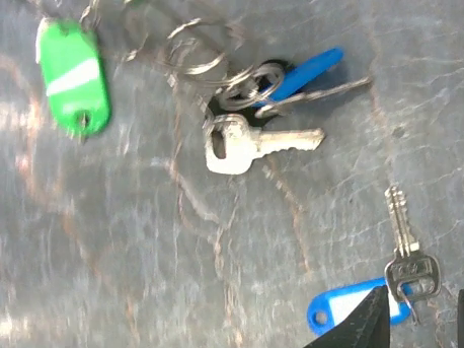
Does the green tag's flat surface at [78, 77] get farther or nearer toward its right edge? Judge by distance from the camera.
Nearer.
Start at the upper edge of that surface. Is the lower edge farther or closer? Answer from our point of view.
Closer.
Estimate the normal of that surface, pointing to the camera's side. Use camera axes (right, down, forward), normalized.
[-0.32, -0.16, -0.93]
